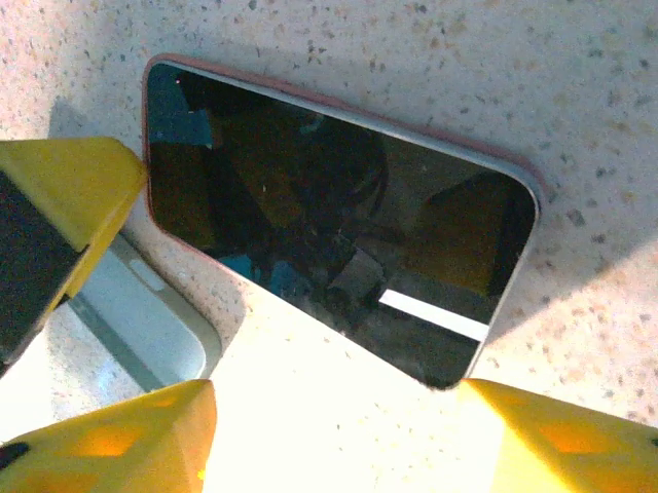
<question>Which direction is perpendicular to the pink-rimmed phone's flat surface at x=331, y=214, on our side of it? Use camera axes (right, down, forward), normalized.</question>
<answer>x=-0.49, y=0.31, z=-0.81</answer>
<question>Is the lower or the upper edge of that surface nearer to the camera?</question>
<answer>the upper edge</answer>
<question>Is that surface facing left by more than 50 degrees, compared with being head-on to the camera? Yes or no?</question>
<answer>no</answer>
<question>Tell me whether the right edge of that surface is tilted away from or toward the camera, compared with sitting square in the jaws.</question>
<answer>toward the camera</answer>
